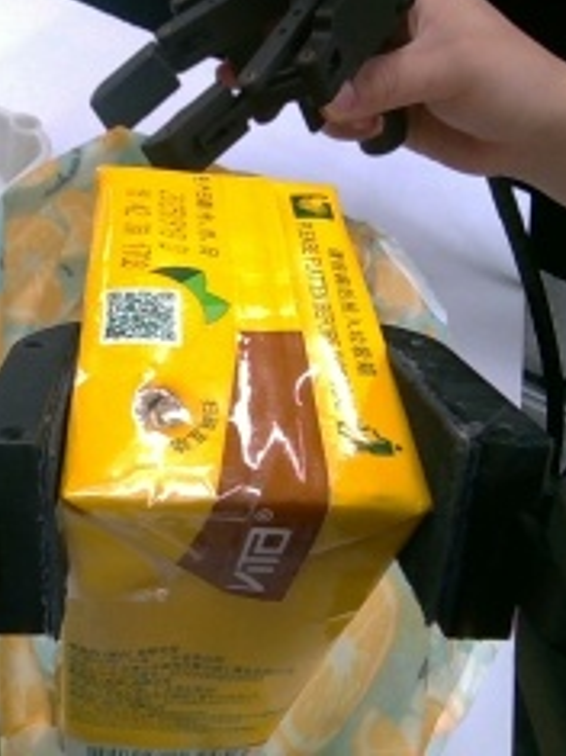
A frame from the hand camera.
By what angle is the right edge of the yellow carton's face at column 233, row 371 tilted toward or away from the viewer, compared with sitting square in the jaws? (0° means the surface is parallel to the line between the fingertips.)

Away by 4°.

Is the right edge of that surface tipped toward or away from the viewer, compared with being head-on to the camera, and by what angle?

Away by 12°.

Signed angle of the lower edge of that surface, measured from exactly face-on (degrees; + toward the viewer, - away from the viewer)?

40

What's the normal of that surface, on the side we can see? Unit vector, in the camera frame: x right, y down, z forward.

x=0.22, y=-0.63, z=-0.75

